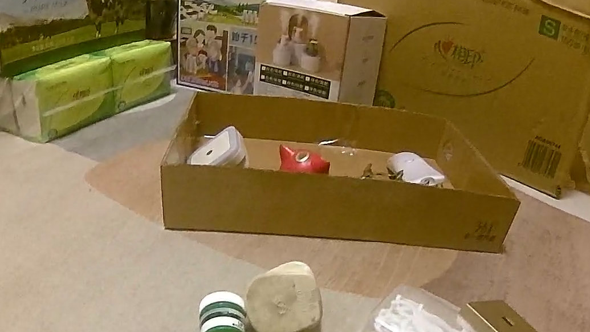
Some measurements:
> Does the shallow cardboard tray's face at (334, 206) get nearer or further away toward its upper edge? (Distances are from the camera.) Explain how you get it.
Normal (right, down, forward): [0.06, 0.47, -0.88]
Result: nearer
